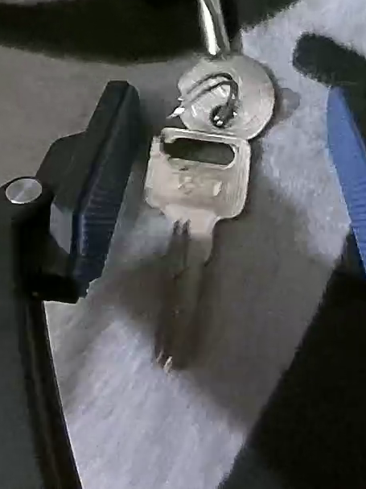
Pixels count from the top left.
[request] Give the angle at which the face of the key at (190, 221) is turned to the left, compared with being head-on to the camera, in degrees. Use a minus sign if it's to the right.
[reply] 5
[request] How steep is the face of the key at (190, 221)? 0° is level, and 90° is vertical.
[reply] 2 degrees.
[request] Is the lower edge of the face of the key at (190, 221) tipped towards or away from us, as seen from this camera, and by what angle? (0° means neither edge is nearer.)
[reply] 6 degrees towards.
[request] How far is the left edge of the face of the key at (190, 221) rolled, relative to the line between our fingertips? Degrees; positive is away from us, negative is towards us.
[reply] 1
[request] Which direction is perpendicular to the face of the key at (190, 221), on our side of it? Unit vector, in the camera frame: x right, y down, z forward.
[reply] [-0.10, -0.06, -0.99]
